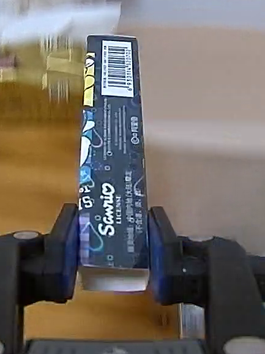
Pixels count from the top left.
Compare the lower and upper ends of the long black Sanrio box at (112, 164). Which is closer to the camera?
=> the lower end
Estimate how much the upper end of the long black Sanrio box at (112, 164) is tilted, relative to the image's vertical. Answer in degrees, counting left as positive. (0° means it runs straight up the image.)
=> 0
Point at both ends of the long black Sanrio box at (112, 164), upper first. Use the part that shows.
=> (112, 35) and (113, 293)
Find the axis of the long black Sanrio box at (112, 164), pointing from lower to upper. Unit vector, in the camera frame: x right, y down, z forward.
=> [-0.03, -0.86, 0.52]
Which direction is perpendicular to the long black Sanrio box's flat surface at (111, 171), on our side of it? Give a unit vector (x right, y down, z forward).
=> [0.06, -0.52, -0.85]
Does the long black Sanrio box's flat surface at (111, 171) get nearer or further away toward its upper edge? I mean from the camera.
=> further away
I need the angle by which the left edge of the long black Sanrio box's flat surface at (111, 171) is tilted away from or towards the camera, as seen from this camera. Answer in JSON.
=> {"direction": "towards", "degrees": 2}
